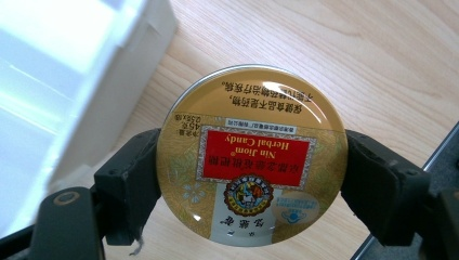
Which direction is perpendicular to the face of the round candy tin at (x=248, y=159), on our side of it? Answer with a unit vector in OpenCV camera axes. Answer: (0.02, 0.25, -0.97)
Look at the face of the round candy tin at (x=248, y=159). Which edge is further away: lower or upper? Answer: the lower edge
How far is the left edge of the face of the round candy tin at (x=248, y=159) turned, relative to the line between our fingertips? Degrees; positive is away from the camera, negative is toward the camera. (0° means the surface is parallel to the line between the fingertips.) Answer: -1
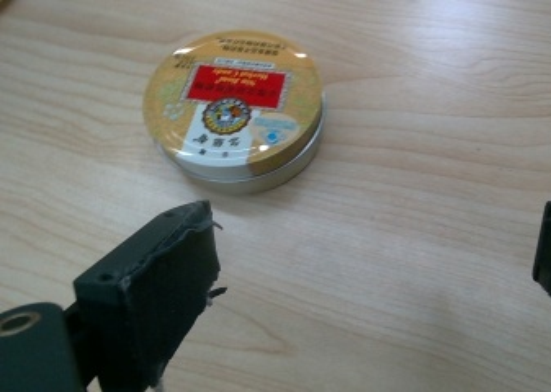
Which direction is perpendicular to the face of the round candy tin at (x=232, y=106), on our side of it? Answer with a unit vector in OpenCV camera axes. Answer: (-0.14, -0.43, -0.89)
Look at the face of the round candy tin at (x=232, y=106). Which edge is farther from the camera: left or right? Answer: the left edge
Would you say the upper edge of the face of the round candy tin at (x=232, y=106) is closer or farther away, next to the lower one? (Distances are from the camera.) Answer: farther away
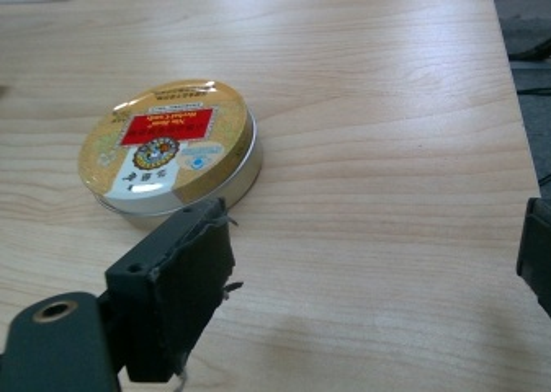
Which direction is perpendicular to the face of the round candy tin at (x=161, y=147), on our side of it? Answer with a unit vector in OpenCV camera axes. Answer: (-0.26, -0.59, -0.77)
